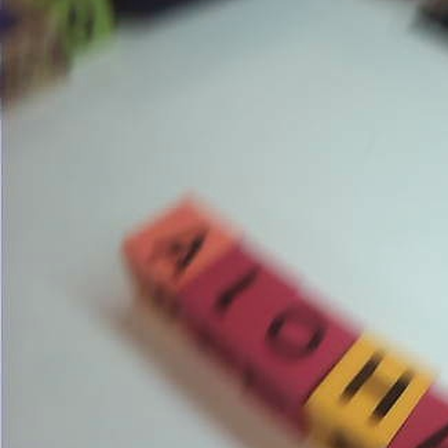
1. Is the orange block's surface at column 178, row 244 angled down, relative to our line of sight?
no
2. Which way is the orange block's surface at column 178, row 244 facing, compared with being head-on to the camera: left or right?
left
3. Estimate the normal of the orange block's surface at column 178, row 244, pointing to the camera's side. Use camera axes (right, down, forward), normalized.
[-0.17, -0.67, -0.73]
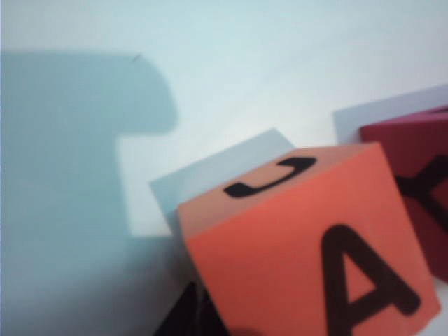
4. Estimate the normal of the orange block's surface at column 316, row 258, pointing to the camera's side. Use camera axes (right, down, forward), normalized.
[0.16, 0.01, -0.99]
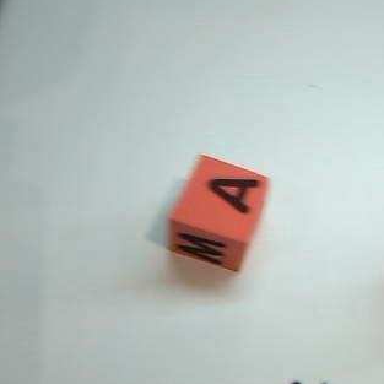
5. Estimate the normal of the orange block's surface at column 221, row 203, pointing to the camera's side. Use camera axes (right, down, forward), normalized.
[0.02, -0.47, -0.88]
